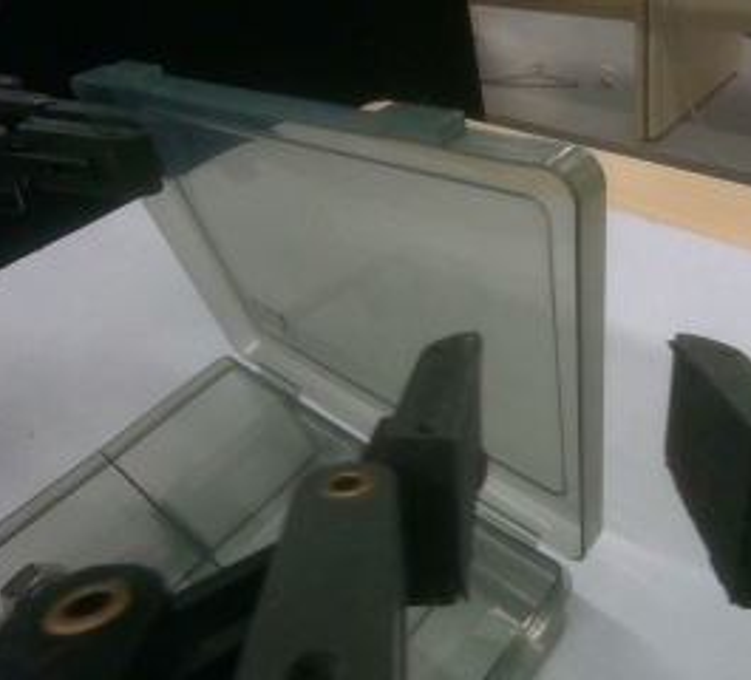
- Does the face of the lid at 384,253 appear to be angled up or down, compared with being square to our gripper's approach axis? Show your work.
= Normal (right, down, forward): x=-0.70, y=0.57, z=-0.42
Fingers: x=0.21, y=-0.29, z=0.93
Result: Down
